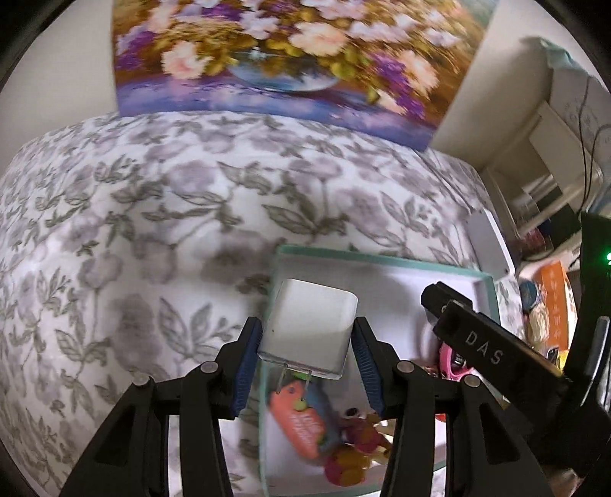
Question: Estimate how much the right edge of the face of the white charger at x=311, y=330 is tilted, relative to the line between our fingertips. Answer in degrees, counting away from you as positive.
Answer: 4

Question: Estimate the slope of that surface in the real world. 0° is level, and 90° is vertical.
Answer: 7°

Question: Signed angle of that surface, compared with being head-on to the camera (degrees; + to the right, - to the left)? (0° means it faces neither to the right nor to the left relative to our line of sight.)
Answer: 6

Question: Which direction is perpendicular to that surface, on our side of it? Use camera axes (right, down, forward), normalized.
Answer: [0.09, -0.41, -0.91]

